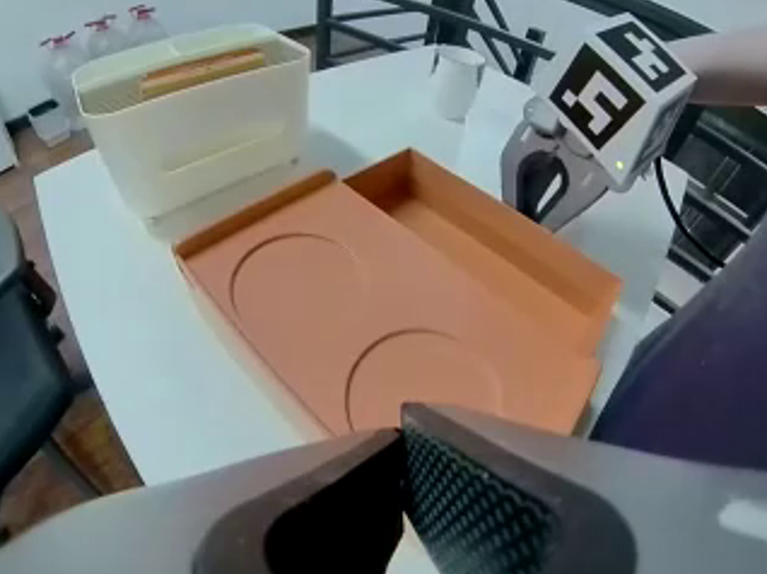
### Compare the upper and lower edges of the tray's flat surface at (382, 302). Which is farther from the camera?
The upper edge.

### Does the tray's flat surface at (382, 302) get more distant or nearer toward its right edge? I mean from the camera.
More distant.

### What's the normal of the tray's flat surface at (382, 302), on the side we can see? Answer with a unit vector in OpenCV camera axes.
x=0.13, y=-0.58, z=-0.80

